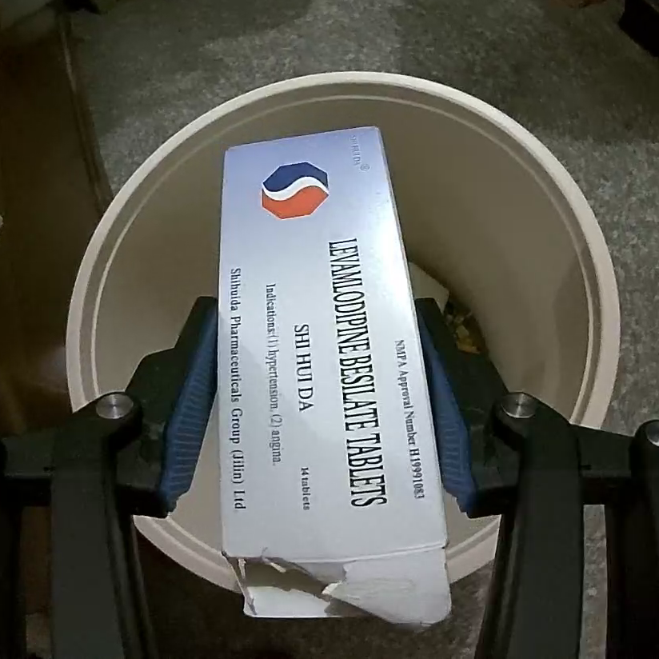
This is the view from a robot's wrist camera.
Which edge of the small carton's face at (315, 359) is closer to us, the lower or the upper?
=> the lower edge
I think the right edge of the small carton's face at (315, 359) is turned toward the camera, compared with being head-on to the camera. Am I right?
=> yes
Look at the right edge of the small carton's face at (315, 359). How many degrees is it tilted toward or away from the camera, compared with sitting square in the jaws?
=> 13 degrees toward the camera
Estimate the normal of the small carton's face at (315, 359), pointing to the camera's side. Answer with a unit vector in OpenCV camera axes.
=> x=-0.18, y=-0.35, z=-0.92
